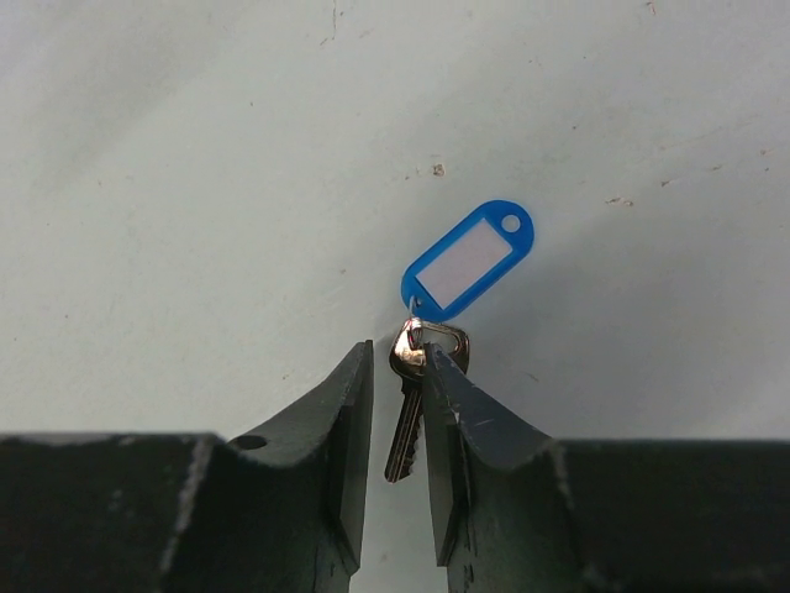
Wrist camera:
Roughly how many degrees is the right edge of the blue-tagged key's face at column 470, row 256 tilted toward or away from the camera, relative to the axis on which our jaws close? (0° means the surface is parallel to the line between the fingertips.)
8° toward the camera
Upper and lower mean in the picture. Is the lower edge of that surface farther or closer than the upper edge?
Closer
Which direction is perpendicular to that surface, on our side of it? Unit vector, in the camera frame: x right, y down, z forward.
x=-0.17, y=-0.10, z=-0.98
